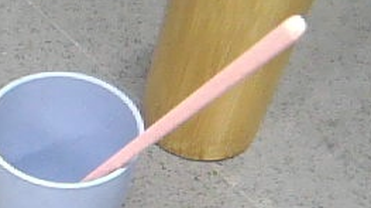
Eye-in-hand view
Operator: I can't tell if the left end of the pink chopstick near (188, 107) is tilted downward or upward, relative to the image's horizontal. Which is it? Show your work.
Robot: Ends: left (86, 183); right (305, 20)
Result: down
